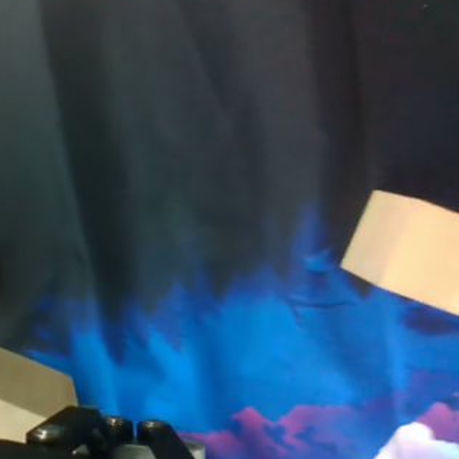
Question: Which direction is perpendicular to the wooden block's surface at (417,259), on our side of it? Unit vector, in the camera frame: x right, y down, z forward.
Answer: x=0.28, y=0.16, z=-0.95

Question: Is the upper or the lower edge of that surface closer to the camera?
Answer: upper

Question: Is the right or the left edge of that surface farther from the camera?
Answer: right

